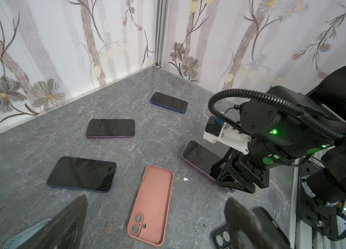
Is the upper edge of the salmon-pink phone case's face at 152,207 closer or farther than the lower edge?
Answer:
Farther.
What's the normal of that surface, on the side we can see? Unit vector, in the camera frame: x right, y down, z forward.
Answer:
x=0.16, y=-0.70, z=-0.69
